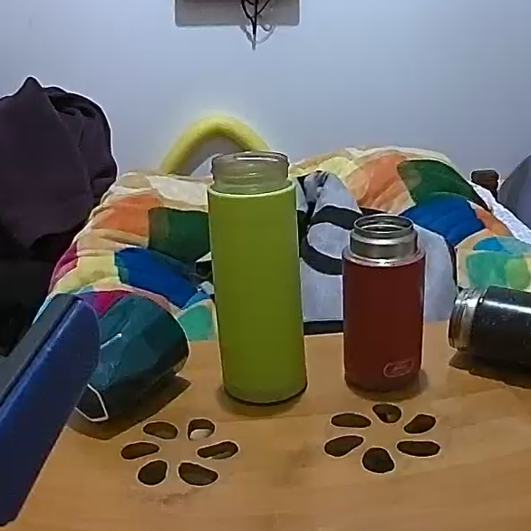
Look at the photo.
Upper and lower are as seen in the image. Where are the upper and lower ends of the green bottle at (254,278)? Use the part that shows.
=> (247,152) and (265,404)
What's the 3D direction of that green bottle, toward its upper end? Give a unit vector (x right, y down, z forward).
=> [-0.05, -0.94, -0.34]
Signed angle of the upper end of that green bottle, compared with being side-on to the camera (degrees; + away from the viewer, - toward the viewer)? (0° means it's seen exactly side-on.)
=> -23
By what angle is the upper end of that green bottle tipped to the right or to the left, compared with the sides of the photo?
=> 4 degrees left
